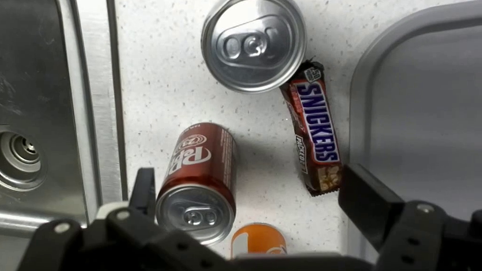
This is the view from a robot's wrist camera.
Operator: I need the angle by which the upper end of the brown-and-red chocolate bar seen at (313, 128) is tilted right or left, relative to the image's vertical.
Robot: left by 11 deg
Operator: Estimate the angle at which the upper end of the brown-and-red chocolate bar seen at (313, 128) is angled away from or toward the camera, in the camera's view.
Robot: toward by 30 deg
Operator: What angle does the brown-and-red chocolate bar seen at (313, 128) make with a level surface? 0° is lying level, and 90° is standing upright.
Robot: 3 deg
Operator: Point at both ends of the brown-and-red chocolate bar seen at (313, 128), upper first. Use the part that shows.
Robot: (300, 62) and (326, 194)
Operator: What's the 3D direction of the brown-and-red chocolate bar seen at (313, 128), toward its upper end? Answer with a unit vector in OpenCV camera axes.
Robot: x=-0.26, y=-0.85, z=-0.46
